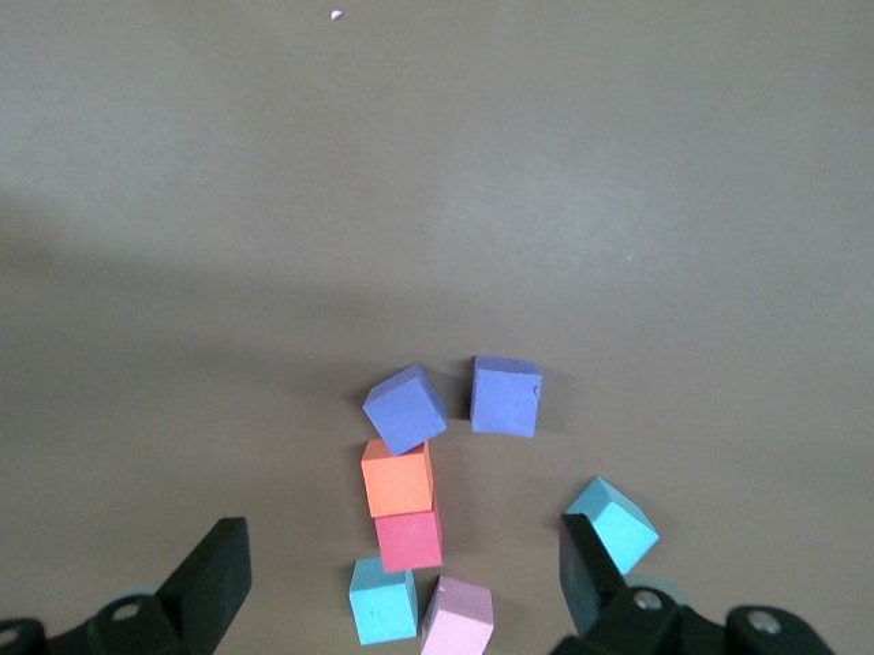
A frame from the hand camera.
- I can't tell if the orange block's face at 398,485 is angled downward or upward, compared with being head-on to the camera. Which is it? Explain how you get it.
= Normal (right, down, forward): x=-0.04, y=0.14, z=-0.99
Result: downward
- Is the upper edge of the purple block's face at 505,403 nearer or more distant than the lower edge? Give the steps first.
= Normal (right, down, forward): x=-0.05, y=0.14, z=-0.99
Result: nearer
